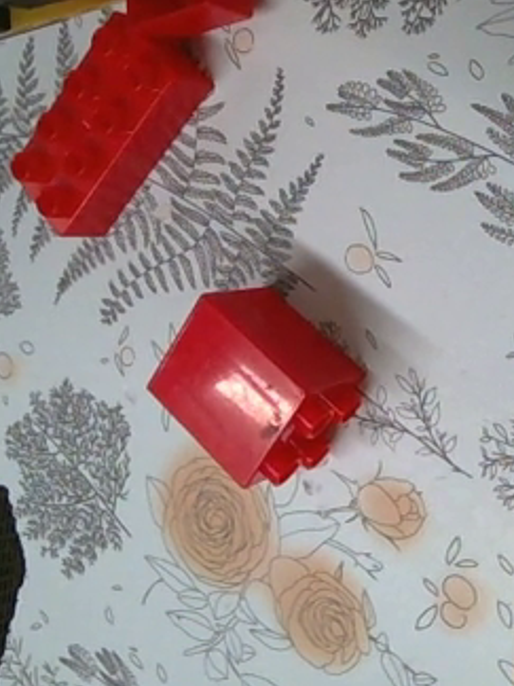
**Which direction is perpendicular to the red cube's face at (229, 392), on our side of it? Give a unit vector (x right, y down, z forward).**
(-0.55, 0.10, -0.83)

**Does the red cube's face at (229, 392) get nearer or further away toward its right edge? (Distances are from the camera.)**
Nearer.

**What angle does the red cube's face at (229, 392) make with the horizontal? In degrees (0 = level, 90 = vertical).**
1 deg.

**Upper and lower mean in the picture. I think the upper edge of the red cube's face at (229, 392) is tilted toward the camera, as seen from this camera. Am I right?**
Yes.

